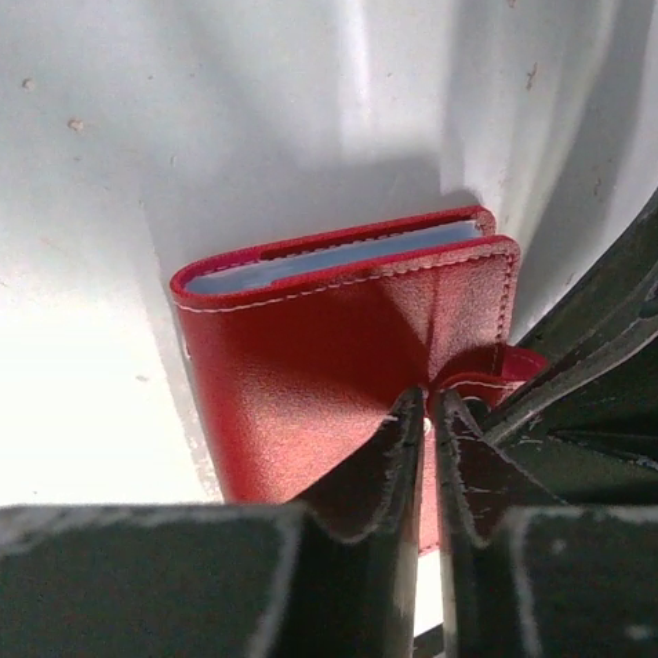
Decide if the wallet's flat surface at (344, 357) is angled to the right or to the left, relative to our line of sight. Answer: Right.
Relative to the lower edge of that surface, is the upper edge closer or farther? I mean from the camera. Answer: Closer.
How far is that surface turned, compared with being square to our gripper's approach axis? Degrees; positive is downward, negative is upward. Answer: -15
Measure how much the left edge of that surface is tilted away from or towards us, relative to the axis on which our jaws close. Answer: Towards by 28°.
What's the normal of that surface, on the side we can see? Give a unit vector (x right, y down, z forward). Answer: (0.33, 0.50, -0.80)
